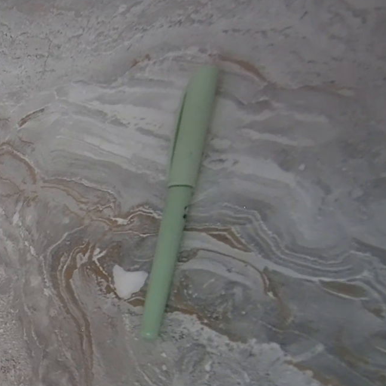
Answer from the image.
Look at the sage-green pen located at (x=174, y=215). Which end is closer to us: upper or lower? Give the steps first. Ends: upper (x=204, y=66); lower (x=148, y=340)
Axis, lower to upper (right, down, forward): x=0.10, y=-0.97, z=0.22
Result: Lower.
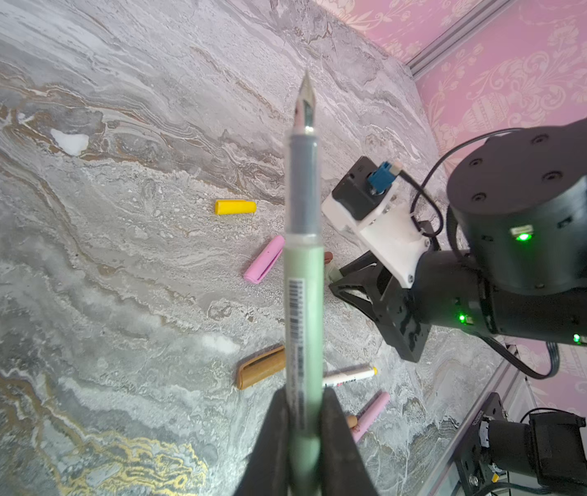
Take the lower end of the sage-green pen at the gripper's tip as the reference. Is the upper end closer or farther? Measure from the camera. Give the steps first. Ends: upper (x=301, y=73); lower (x=307, y=495)
Axis, lower to upper (right, down, forward): x=-0.02, y=-0.99, z=-0.13
Result: Closer.
